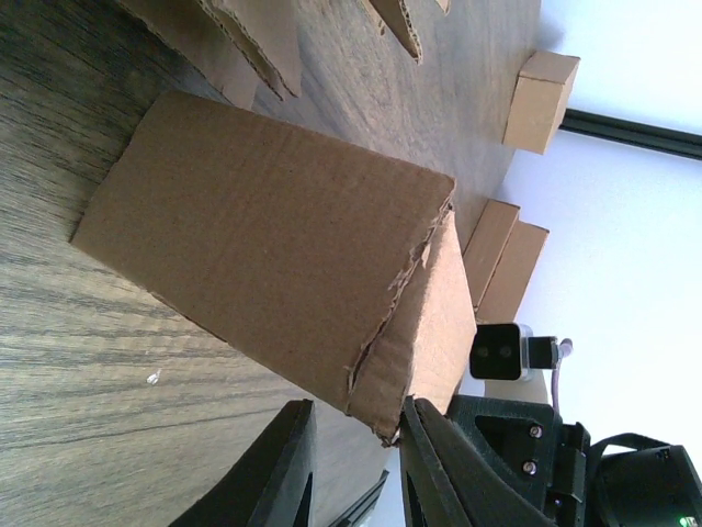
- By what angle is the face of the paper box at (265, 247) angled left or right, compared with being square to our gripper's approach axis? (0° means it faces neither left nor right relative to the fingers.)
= 13 degrees left
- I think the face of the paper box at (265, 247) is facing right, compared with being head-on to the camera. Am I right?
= no
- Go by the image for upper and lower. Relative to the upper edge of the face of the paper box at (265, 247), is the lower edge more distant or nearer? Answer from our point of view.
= nearer
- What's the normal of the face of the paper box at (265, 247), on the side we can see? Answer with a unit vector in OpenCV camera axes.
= [-0.20, -0.22, -0.95]
